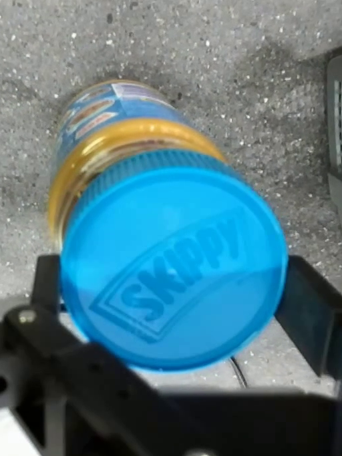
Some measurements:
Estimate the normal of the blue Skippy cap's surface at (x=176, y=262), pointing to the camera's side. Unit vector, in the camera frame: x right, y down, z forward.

[0.19, 0.31, -0.93]

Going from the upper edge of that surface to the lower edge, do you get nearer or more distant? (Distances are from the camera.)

more distant

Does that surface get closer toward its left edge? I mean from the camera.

yes

